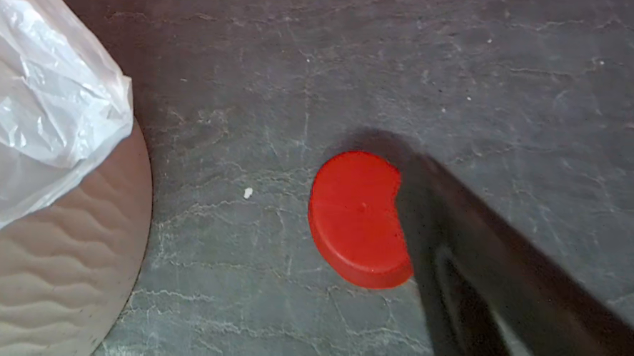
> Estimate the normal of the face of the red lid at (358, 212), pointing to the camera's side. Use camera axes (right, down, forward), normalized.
[-0.05, -0.19, -0.98]
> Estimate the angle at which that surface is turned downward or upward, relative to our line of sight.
up by 9°
